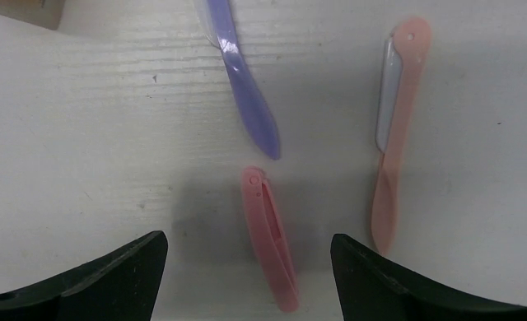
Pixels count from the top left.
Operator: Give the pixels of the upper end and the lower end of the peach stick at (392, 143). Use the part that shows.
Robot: (409, 17) and (377, 254)
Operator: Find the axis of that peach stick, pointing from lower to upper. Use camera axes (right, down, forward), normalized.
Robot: x=0.00, y=-0.98, z=-0.22
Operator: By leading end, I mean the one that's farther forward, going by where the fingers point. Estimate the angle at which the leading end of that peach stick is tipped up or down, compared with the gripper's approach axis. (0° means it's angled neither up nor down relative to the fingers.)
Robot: 59° up.
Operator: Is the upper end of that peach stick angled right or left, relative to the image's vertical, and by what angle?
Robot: 8° right.
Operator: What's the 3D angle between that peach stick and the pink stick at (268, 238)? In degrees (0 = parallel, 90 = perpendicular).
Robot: 14°.
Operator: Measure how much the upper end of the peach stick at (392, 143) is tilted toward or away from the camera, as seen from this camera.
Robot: 10° toward.
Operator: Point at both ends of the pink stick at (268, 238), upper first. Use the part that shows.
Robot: (249, 167) and (289, 312)
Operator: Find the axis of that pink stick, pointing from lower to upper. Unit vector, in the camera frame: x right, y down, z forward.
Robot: x=-0.25, y=-0.95, z=-0.21
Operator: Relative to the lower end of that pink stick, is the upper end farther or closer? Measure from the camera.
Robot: Closer.
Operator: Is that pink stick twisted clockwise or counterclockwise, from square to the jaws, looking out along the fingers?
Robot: Counterclockwise.
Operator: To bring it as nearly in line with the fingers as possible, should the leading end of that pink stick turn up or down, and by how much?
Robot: Turn it 59° down.
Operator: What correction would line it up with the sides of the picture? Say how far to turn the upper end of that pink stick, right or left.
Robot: Turn it 15° right.
